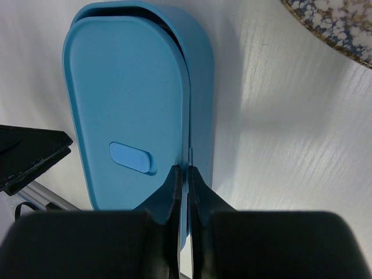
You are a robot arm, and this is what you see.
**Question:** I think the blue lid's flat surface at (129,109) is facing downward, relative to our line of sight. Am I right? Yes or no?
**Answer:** yes

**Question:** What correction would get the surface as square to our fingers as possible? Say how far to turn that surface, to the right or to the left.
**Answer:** turn it right by 31 deg

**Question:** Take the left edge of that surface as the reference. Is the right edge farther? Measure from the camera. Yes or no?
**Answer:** no

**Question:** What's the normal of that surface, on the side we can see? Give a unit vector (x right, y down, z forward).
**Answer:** (-0.49, 0.37, -0.79)

